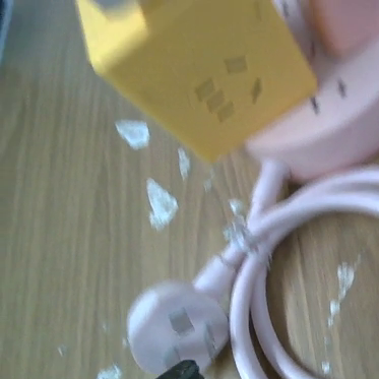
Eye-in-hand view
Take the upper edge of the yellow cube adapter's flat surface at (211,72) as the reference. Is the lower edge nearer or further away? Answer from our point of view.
Further away.
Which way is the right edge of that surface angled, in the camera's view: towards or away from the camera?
Away.
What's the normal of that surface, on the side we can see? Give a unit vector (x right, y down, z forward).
[0.27, 0.63, -0.73]
